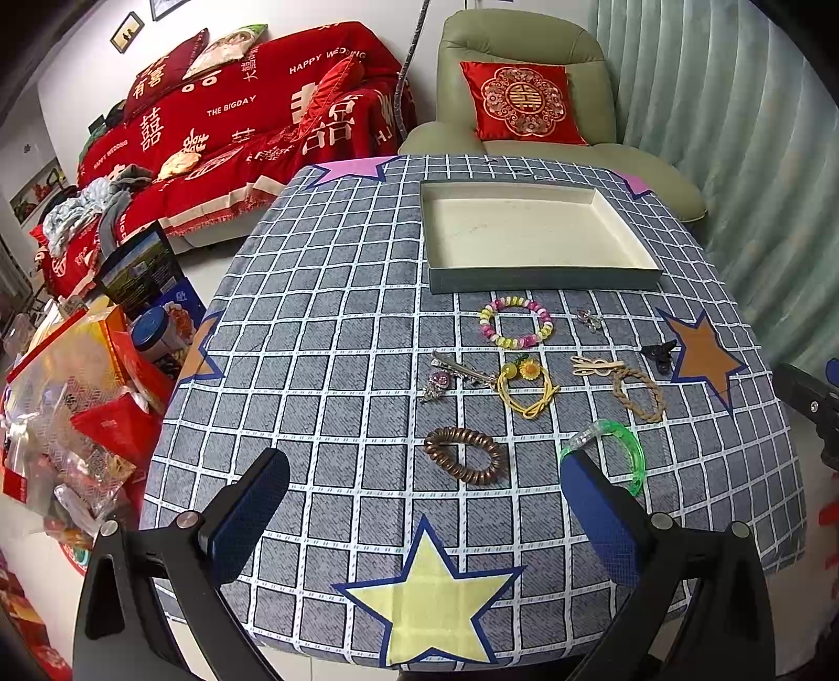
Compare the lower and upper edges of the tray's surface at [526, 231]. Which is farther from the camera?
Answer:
upper
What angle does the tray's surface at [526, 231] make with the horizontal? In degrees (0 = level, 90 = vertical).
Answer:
0°
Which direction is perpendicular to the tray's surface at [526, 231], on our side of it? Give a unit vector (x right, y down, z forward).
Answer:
x=-0.06, y=-0.60, z=-0.80
